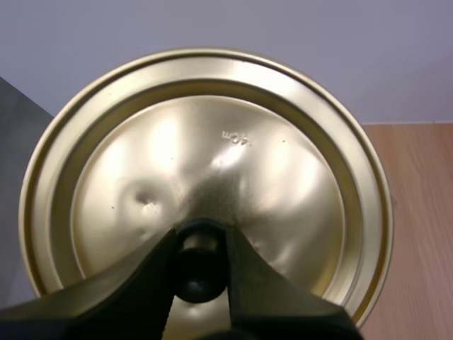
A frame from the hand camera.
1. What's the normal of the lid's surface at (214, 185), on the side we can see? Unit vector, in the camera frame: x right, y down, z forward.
(-0.02, 0.00, -1.00)
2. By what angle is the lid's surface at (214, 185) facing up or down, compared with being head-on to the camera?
down by 3°
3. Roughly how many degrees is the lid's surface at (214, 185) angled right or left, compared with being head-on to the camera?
left by 4°
